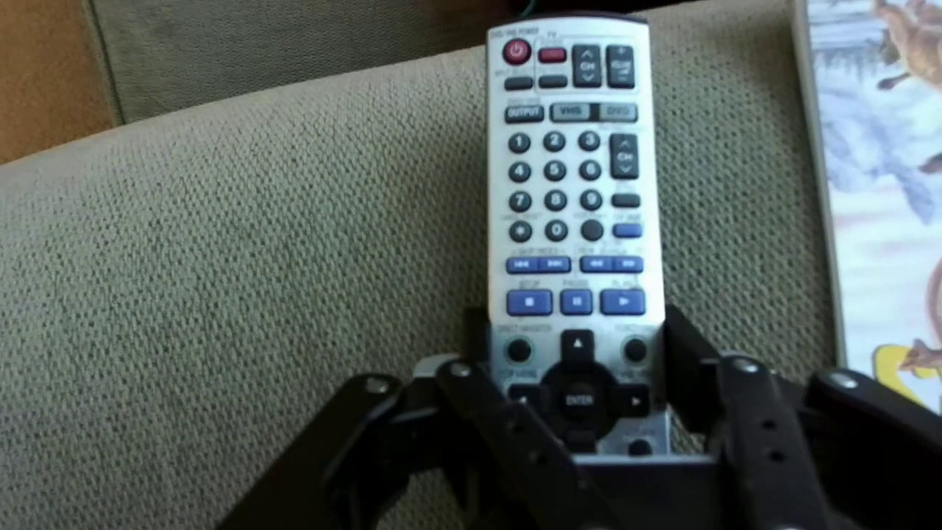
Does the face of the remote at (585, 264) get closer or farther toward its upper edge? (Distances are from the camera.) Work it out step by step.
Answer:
Normal (right, down, forward): [-0.03, -0.19, -0.98]
Result: Farther
